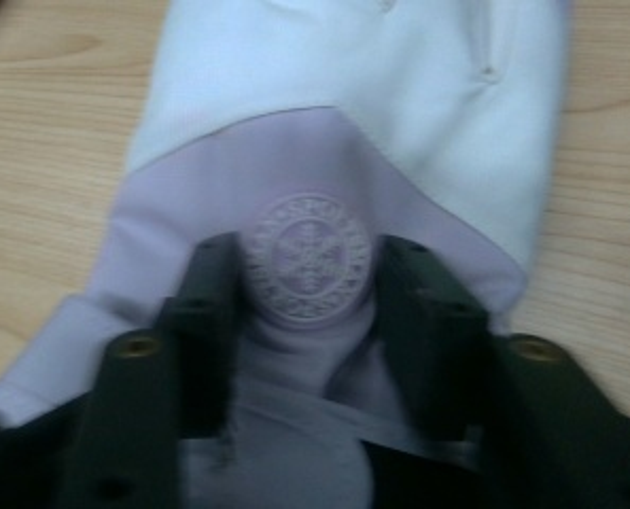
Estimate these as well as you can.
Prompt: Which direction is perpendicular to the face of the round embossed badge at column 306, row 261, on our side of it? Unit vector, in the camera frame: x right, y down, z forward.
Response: [0.10, -0.03, -0.99]

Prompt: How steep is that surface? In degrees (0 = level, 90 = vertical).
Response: 23°

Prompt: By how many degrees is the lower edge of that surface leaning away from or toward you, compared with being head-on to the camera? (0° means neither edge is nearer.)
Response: 1° toward

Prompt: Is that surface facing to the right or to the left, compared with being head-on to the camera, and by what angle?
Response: 5° right

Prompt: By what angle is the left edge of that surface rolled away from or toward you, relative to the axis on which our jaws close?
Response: 1° away

